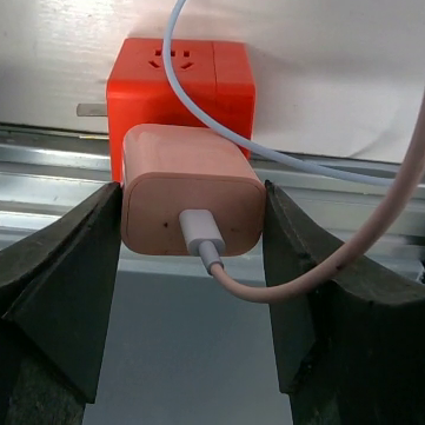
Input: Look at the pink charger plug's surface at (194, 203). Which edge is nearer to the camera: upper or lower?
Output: Upper.
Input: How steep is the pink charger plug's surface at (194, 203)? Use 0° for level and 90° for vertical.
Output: 15°.
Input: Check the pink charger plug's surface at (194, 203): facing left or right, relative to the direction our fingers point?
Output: Right.
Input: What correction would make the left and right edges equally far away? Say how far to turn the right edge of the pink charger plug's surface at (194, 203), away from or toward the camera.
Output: Turn it toward the camera by 8°.
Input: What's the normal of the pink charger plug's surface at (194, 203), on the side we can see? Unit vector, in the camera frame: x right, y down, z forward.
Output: (0.17, 0.43, -0.89)
